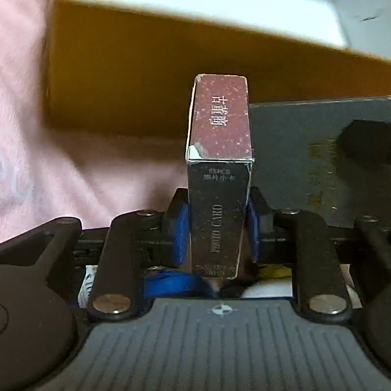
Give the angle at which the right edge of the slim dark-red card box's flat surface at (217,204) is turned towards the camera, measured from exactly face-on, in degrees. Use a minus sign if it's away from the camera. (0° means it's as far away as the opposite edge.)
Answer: 2
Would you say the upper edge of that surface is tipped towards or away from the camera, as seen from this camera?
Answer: Towards.
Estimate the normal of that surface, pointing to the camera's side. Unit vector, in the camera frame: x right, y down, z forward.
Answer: x=-0.08, y=0.57, z=-0.82
